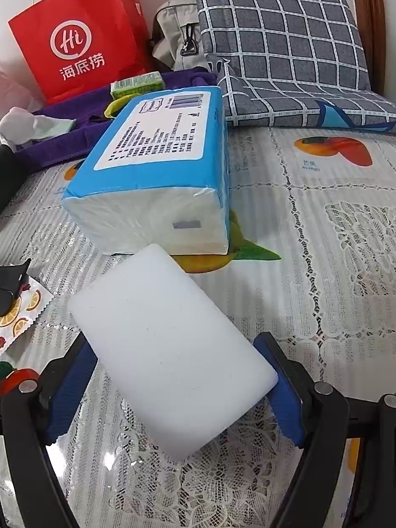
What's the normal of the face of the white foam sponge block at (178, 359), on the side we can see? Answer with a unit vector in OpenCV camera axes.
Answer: (-0.05, -0.55, -0.83)
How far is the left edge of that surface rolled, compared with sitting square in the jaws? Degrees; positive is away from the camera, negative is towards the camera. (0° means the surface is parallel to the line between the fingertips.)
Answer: 7
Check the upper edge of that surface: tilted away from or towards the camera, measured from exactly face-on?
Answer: away
